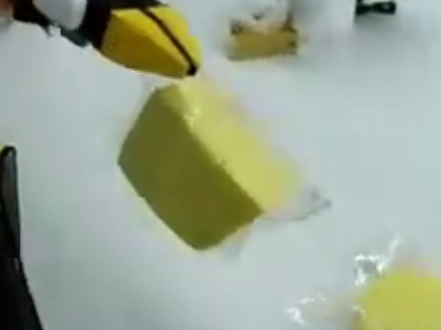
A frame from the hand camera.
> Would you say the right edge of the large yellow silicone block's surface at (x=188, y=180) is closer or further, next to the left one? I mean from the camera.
Closer.
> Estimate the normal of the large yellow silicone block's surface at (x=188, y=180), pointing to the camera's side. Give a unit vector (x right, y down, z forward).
(-0.56, 0.34, -0.76)
